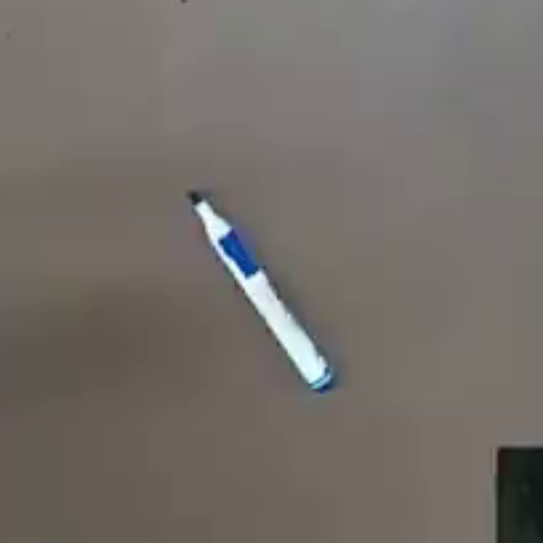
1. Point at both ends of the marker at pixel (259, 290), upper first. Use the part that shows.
(192, 193) and (327, 390)
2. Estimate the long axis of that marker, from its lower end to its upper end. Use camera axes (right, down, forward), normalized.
[-0.56, -0.81, -0.16]
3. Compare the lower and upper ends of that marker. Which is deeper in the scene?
lower
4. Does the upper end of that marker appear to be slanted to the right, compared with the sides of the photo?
no
